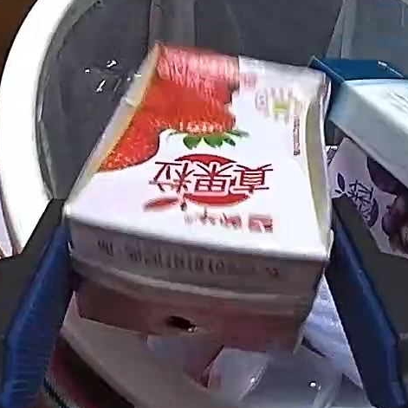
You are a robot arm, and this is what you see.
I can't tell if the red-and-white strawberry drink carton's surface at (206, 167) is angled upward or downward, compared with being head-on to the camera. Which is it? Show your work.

Normal (right, down, forward): (0.07, -0.68, -0.73)
Result: up

